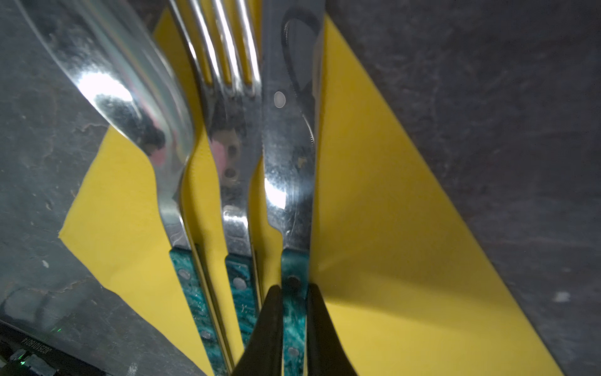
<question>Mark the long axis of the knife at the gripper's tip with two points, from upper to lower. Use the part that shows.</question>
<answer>(287, 0) and (296, 375)</answer>
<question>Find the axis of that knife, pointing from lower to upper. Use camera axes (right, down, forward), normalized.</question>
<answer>[-0.01, -0.92, -0.39]</answer>
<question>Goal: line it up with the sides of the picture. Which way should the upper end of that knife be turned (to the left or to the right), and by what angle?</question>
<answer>turn it to the right by 1 deg</answer>
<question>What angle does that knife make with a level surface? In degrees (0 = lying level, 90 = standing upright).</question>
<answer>4 deg</answer>
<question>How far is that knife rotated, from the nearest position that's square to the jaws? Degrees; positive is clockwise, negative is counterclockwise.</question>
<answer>-1</answer>
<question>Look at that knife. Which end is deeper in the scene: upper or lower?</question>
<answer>the lower end</answer>
